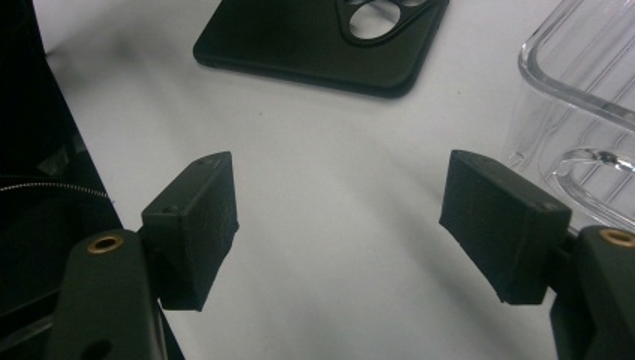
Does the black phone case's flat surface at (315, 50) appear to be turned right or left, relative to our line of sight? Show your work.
Normal (right, down, forward): [-0.37, -0.35, -0.86]
Result: Left.

